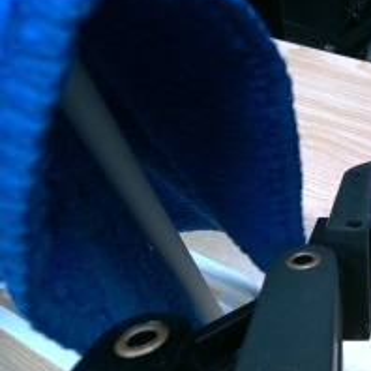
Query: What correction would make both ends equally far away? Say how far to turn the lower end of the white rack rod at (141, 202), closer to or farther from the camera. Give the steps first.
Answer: Ends: lower (216, 319); upper (53, 65)
Axis, upper to lower (right, down, forward): (0.32, 0.71, 0.62)
Result: turn it 42° closer to the camera
